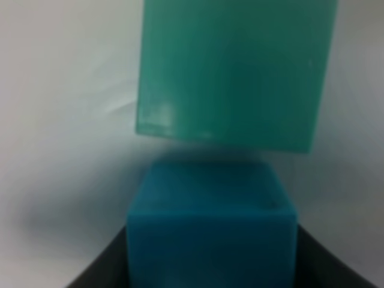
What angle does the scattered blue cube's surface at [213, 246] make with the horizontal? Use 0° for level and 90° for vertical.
4 deg
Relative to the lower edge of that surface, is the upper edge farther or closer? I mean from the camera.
Closer
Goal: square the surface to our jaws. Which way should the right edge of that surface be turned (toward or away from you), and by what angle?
Turn it away from me by 1 deg
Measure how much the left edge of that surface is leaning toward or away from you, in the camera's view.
Toward by 4 deg
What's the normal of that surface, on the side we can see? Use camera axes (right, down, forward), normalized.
x=0.01, y=0.21, z=-0.98
